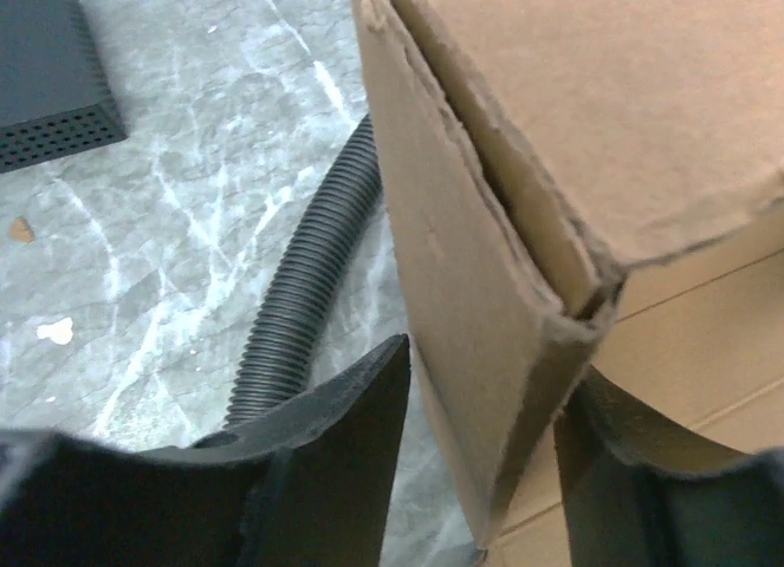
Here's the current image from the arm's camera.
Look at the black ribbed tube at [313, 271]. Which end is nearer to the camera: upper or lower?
lower
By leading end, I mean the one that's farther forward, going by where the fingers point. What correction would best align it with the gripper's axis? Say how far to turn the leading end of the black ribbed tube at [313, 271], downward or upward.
turn it 16° down
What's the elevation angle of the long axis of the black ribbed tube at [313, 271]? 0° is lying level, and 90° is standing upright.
0°
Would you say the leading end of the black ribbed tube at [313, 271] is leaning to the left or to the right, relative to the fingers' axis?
right
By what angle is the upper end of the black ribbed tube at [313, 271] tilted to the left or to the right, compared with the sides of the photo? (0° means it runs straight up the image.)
24° right
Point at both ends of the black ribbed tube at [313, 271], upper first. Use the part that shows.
[379, 121] and [244, 431]
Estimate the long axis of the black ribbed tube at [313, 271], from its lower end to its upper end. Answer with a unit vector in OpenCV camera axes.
x=0.32, y=-0.89, z=0.33
